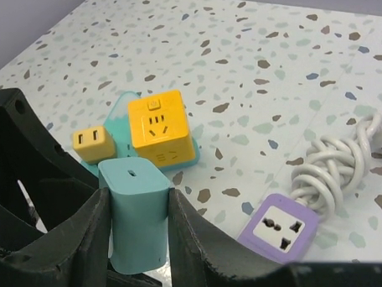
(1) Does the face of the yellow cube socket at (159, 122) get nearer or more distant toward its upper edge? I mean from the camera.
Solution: More distant.
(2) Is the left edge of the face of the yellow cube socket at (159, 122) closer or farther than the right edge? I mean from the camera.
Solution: Farther.
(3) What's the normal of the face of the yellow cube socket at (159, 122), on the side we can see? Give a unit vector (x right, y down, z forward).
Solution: (-0.12, -0.43, -0.89)
